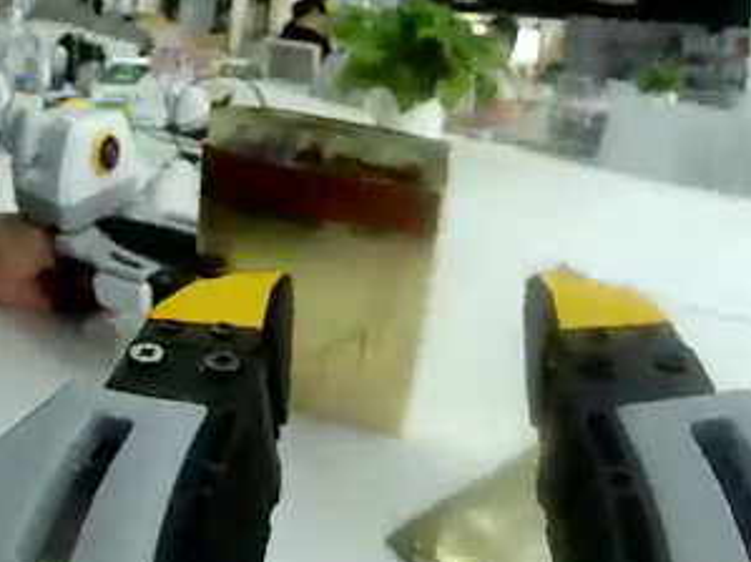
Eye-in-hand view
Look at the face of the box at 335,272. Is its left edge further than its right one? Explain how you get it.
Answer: Normal (right, down, forward): x=-0.24, y=0.41, z=-0.88
Result: Yes.
